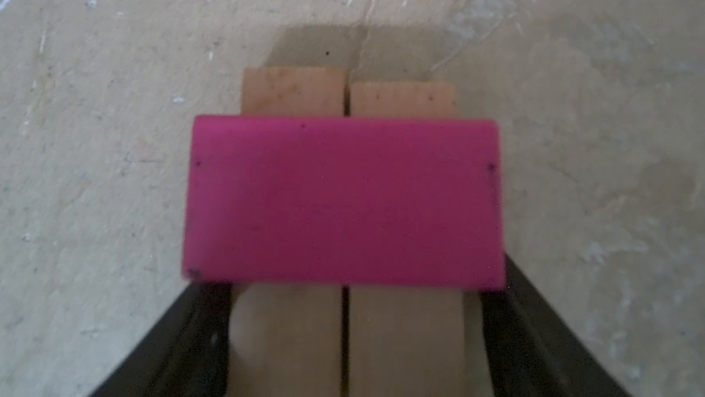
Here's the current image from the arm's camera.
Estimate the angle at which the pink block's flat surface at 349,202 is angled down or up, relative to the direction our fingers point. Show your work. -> Normal (right, down, forward): [-0.03, 0.19, -0.98]
Fingers: [0.00, -0.73, 0.69]
Result: 36 degrees up
